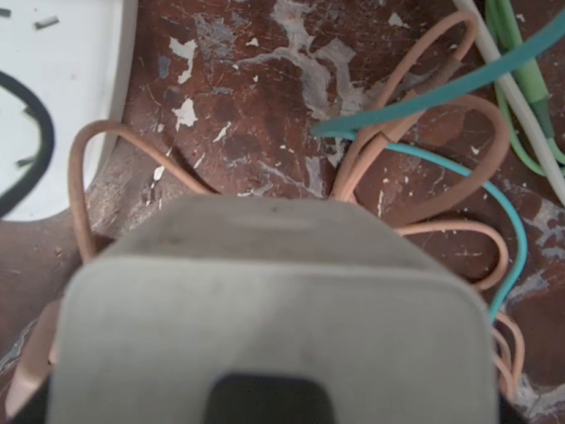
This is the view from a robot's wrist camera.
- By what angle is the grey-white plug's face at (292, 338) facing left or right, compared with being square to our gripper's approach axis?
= Right by 1°.
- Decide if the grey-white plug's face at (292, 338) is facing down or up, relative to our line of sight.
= Down.
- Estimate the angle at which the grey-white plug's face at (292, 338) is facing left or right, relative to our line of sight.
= Right by 6°.
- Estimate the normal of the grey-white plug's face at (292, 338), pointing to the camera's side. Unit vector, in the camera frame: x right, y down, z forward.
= x=0.08, y=0.24, z=-0.97
